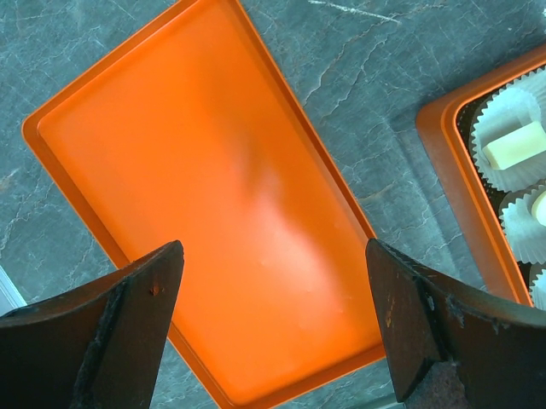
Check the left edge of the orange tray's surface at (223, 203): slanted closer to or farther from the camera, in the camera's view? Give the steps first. Normal (right, down, forward): (-0.09, 0.22, -0.97)
Result: Farther
